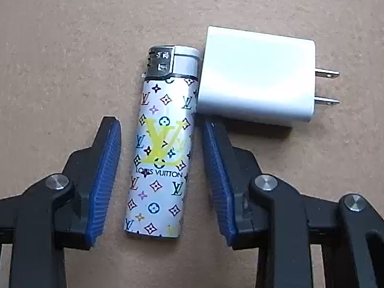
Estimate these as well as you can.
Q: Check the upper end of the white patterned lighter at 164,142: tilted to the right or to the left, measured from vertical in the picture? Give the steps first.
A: Ends: upper 177,45; lower 149,237
Result: Right.
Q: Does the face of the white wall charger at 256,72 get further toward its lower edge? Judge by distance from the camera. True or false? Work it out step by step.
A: Normal (right, down, forward): [0.00, -0.08, -1.00]
Result: False.
